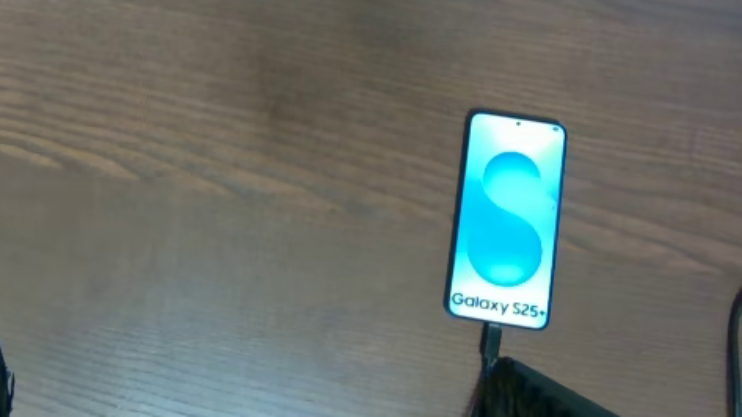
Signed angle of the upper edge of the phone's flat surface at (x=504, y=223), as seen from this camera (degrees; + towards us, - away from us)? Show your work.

Normal (right, down, forward): [0.18, -0.12, -0.98]
Result: -6

